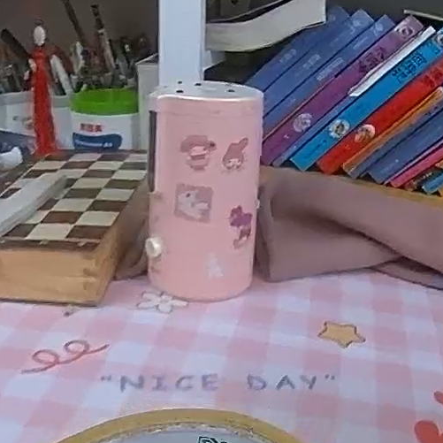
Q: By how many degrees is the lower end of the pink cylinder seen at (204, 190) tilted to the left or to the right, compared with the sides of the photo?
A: to the left by 2 deg
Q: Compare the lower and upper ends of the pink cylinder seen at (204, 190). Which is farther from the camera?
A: the lower end
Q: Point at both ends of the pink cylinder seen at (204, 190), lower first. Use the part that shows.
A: (200, 300) and (208, 81)
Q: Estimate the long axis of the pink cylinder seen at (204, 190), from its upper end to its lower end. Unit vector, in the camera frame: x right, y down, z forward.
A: [-0.05, 0.94, 0.34]
